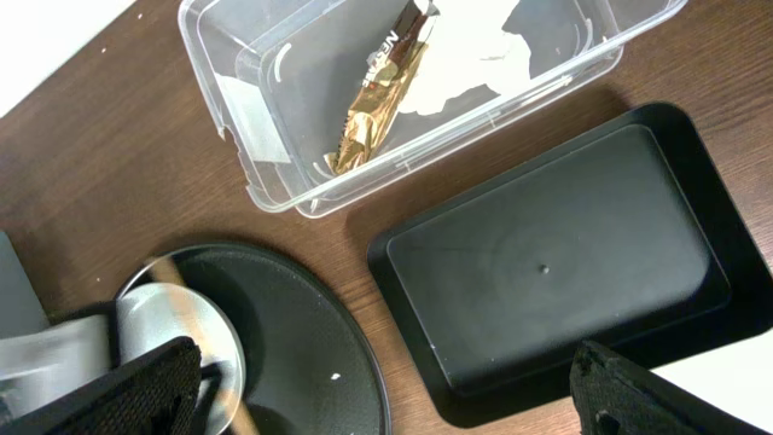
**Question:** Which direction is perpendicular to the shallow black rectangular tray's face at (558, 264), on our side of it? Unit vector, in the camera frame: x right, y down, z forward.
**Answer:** x=-0.25, y=0.06, z=-0.97

